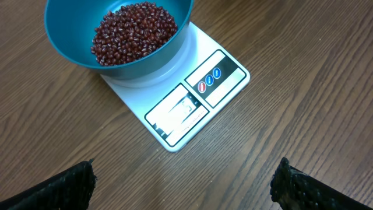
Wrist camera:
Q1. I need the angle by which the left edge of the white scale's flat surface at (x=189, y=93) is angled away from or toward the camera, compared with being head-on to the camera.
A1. away by 1°

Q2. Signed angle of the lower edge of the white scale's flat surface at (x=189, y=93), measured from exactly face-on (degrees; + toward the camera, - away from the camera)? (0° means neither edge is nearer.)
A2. 17

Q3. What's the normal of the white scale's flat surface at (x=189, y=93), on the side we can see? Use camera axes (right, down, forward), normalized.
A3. (-0.03, -0.23, -0.97)

